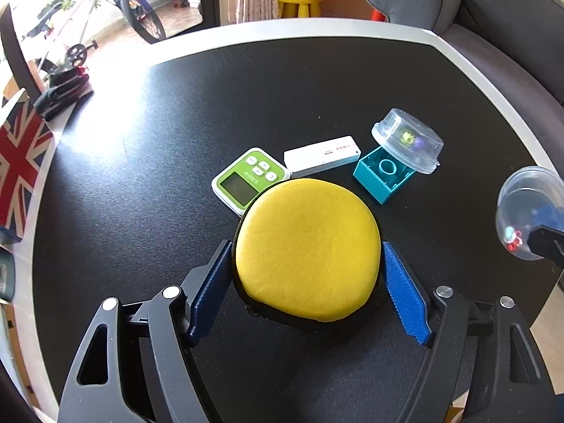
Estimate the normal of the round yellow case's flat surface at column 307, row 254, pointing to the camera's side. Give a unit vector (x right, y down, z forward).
x=0.02, y=-0.38, z=-0.92

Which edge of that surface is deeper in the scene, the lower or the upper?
the upper edge

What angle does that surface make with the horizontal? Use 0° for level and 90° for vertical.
3°

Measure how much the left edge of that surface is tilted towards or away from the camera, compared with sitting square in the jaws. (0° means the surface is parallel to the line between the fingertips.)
towards the camera by 6°

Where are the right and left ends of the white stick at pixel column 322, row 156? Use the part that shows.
column 359, row 146 and column 285, row 167

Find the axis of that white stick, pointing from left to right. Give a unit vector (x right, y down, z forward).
x=0.94, y=-0.32, z=0.11

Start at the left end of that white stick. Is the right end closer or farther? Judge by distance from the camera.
farther

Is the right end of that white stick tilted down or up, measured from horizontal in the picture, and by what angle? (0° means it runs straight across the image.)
up by 16°

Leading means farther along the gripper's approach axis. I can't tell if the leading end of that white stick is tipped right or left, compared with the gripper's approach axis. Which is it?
right

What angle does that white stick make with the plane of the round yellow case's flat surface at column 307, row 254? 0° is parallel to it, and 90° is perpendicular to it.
3°

